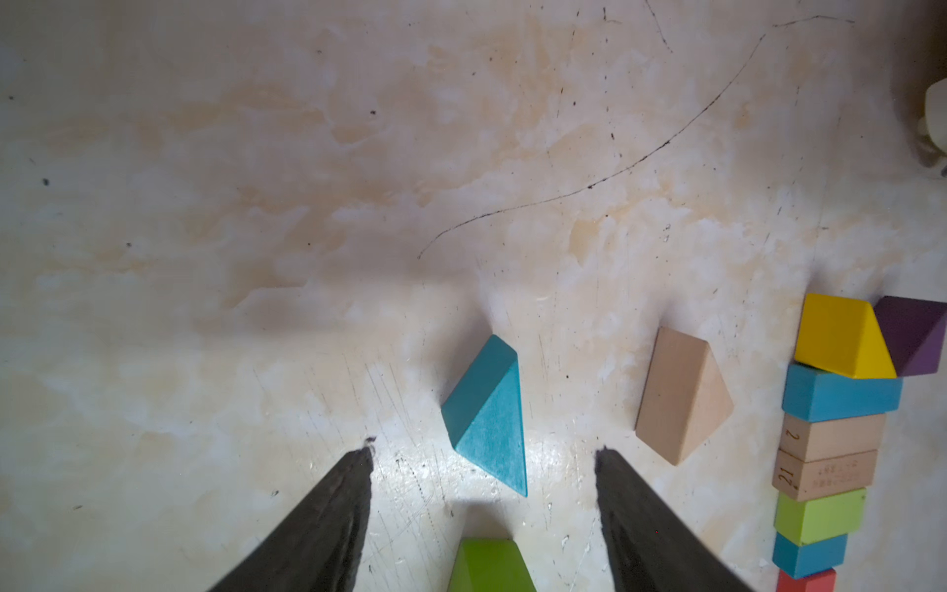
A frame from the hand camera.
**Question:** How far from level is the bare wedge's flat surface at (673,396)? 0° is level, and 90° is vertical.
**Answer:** 90°.

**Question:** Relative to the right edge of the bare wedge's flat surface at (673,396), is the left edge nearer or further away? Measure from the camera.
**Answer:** Further away.

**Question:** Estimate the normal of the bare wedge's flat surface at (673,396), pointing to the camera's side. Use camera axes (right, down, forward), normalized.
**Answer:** (-0.93, -0.18, -0.31)

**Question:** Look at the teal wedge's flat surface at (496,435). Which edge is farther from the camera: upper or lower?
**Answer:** The lower edge.

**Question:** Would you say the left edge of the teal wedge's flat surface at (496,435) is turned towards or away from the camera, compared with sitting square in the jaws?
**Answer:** Towards the camera.

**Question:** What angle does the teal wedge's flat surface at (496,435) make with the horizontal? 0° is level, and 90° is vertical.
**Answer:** 2°.

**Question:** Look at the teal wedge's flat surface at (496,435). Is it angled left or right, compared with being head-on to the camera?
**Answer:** Right.

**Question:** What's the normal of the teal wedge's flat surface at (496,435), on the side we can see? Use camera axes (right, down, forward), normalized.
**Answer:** (0.25, 0.14, -0.96)

